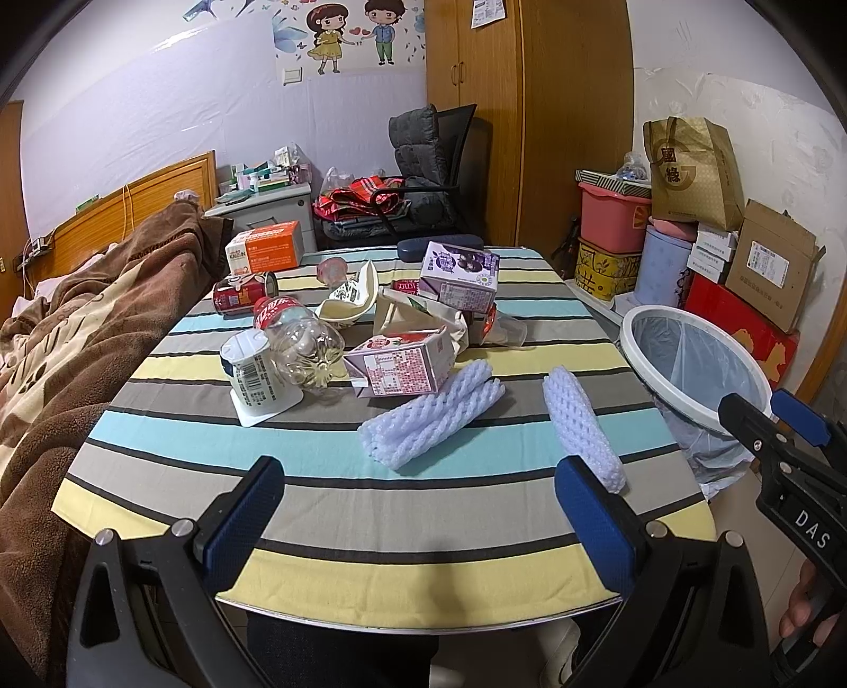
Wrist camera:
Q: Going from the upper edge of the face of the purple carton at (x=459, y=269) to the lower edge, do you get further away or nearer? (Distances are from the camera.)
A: Nearer
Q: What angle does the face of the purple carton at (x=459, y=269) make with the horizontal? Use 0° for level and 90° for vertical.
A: 27°
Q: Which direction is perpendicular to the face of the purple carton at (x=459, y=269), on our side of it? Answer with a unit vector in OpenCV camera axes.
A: (0.02, -0.47, -0.88)
